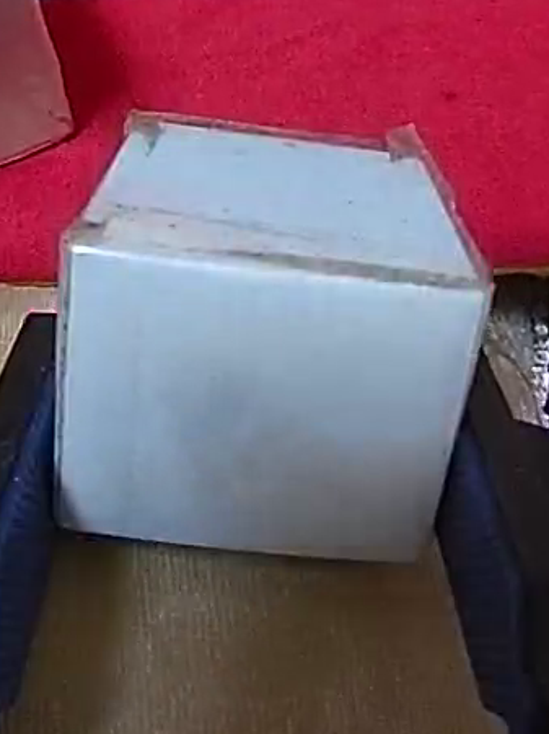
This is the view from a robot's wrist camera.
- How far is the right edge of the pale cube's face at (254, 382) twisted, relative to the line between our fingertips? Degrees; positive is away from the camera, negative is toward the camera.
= -1
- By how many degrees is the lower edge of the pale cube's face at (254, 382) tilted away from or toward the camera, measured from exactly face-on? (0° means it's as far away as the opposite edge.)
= 27° away from the camera.
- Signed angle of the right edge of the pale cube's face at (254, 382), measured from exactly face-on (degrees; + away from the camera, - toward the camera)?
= 0
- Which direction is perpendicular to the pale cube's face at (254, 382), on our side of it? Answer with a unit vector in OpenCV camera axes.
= x=0.01, y=0.44, z=-0.90
